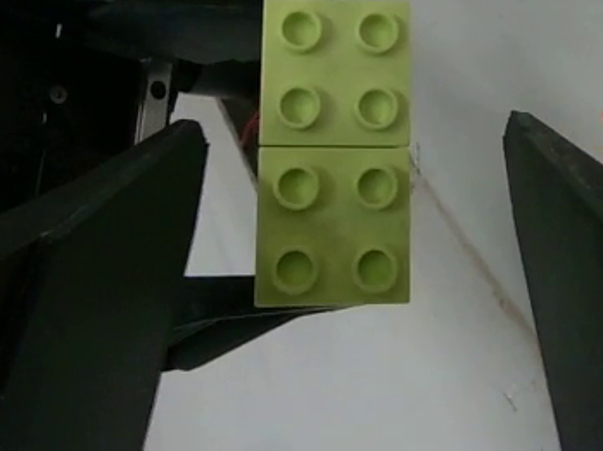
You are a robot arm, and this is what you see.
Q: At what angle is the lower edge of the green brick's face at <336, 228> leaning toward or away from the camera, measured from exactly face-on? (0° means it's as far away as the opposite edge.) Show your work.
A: Normal (right, down, forward): [-0.03, 0.08, -1.00]
Result: 5 deg away
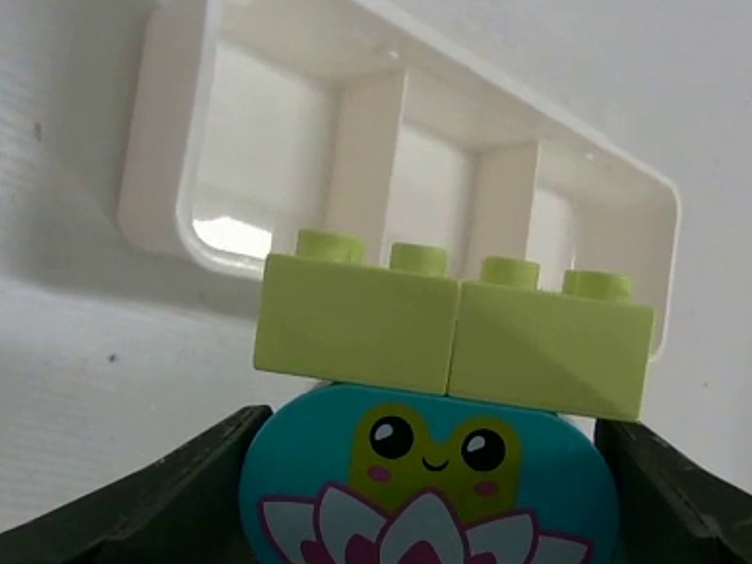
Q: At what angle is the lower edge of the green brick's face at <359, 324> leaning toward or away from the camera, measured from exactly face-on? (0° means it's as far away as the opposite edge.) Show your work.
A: Normal (right, down, forward): [-0.14, 0.01, -0.99]
Result: 4 deg away
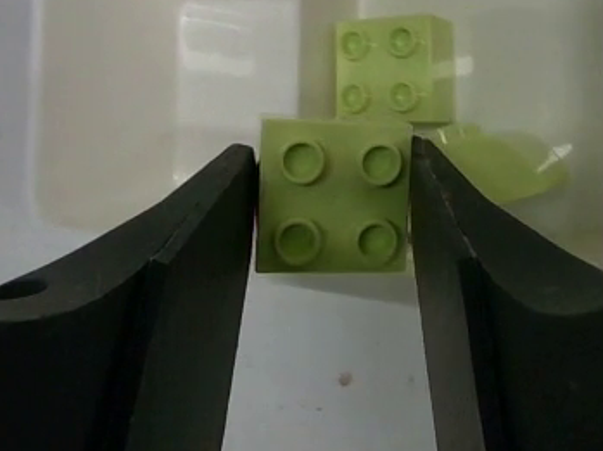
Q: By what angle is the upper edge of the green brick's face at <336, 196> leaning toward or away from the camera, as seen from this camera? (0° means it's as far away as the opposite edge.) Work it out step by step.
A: Normal (right, down, forward): [-0.02, 0.18, -0.98]
Result: 8 deg toward
